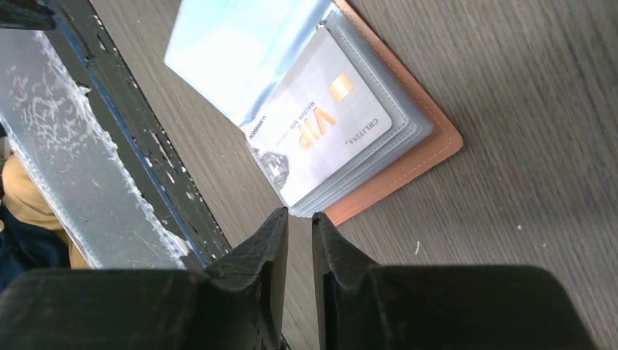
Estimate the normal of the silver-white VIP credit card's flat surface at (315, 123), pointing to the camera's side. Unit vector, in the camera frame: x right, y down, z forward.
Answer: x=-0.64, y=0.31, z=-0.71
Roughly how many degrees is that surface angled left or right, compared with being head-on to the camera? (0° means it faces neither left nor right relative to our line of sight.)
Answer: 39 deg left.
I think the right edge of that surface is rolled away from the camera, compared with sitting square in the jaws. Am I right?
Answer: No.
